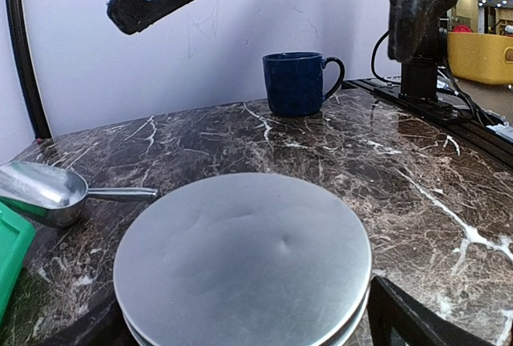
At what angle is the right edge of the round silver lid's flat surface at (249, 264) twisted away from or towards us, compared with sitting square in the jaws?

Towards by 2 deg

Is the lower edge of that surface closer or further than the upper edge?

Closer

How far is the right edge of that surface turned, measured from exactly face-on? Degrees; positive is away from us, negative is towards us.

-4

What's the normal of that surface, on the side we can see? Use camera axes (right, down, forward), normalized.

x=-0.05, y=-0.80, z=-0.60

